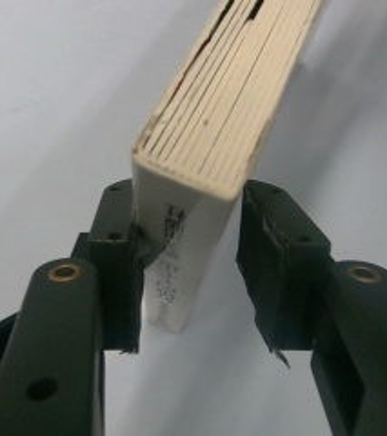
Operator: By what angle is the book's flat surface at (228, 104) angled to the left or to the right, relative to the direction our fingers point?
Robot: 7 deg to the right
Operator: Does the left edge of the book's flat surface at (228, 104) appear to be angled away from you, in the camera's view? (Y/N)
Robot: N
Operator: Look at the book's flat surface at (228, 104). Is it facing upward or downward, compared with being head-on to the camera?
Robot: upward
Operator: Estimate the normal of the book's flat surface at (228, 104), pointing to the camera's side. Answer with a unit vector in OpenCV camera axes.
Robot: (0.15, -0.40, -0.90)
